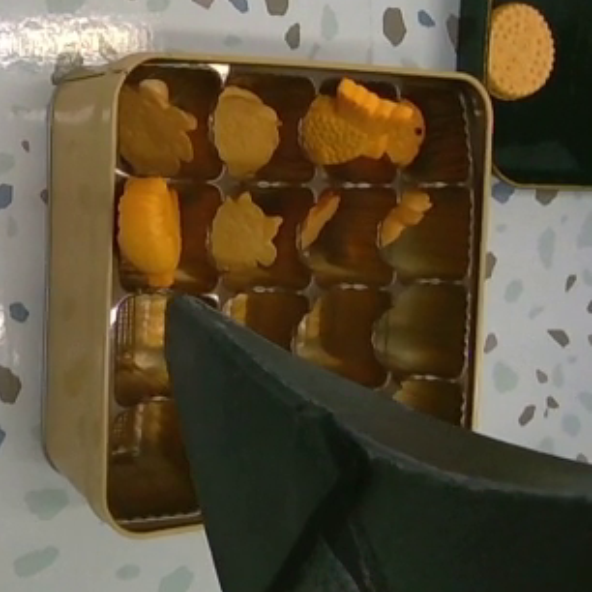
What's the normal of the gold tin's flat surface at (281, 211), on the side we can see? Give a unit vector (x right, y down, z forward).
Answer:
(0.61, 0.20, -0.77)
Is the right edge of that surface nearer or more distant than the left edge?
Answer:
more distant
